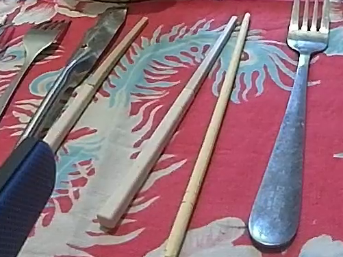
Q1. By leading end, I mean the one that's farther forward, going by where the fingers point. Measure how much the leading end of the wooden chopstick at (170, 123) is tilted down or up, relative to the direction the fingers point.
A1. 13° up.

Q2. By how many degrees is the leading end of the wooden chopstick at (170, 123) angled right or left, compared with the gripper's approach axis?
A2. 18° right.

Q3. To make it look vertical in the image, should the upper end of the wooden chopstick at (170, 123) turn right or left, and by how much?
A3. Turn it 32° left.

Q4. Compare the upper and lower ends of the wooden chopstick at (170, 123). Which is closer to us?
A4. Lower.

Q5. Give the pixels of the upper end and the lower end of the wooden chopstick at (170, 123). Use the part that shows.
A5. (236, 17) and (103, 227)

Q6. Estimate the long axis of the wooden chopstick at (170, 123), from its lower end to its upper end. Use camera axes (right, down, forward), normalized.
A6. (0.40, -0.64, 0.66)

